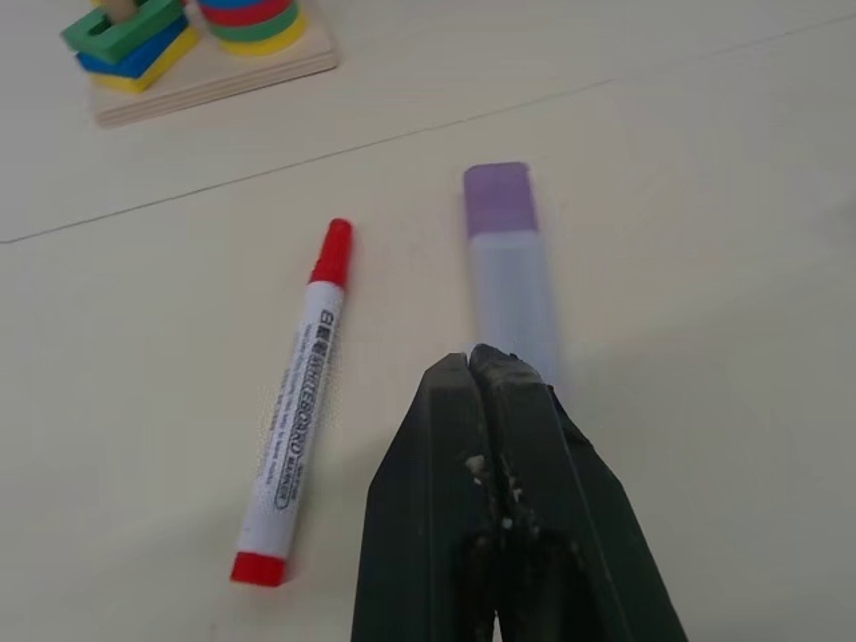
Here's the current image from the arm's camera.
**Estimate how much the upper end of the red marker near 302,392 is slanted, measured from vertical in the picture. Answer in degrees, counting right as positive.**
14

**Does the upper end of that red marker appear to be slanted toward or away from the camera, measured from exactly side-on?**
away

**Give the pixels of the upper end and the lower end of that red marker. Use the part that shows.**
345,220 and 255,585

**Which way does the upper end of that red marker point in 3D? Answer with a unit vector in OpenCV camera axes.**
x=0.12, y=-0.87, z=0.48

